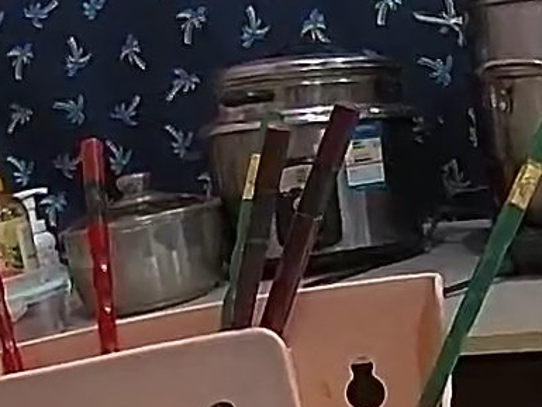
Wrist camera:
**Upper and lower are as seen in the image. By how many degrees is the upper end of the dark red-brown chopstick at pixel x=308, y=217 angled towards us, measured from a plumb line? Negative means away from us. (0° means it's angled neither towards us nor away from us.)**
5

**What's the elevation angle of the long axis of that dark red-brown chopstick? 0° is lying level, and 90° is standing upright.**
64°.

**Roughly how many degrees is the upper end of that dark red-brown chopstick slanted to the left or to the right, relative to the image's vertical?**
18° to the right.

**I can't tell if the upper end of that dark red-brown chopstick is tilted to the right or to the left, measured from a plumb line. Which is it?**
To the right.

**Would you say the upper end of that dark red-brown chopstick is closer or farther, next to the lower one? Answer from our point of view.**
Closer.

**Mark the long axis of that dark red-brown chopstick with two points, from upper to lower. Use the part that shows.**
x=347, y=104 and x=272, y=331

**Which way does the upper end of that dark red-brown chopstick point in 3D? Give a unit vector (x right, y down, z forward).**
(0.27, -0.95, -0.16)

